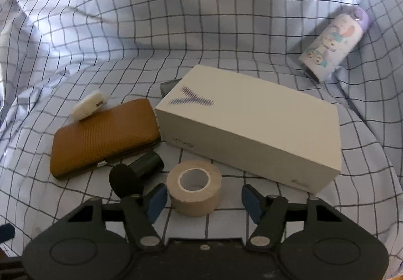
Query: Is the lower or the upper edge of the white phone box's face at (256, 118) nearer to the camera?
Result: the lower edge
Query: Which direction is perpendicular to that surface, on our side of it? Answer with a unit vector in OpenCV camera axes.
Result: x=-0.04, y=-0.60, z=-0.80
